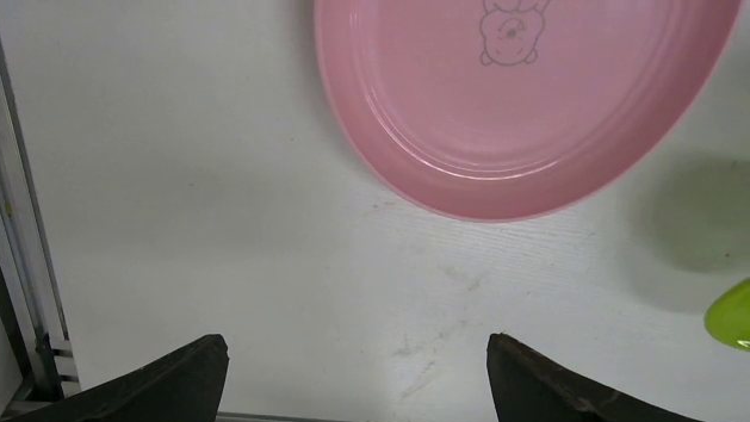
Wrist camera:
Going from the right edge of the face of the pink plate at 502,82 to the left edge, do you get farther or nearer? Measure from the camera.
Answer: Nearer.
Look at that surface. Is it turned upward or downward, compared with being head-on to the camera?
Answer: Downward.
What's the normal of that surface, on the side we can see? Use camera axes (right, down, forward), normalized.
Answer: (0.07, 0.46, -0.89)
